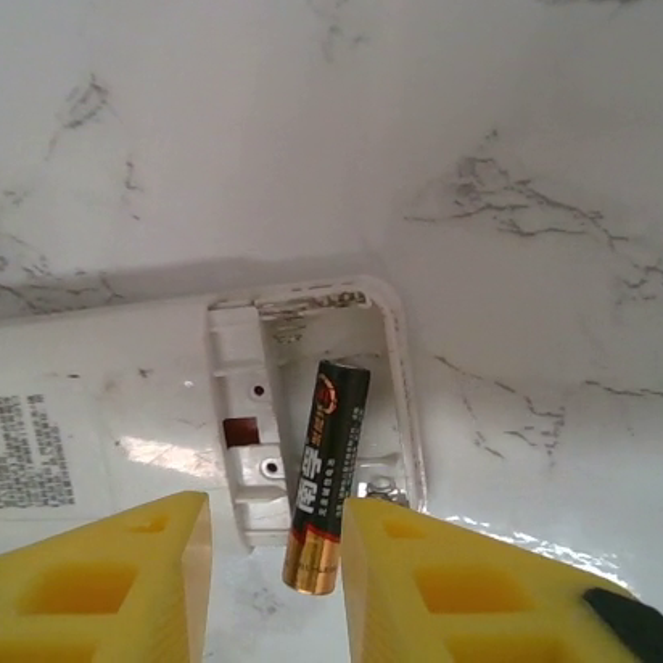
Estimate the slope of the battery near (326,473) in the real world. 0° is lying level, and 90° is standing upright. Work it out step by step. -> Ends: upper (344,363); lower (306,593)
Axis, lower to upper (right, down, forward): (0.16, -0.99, -0.05)
Up: (-0.18, 0.20, -0.96)
Result: 10°
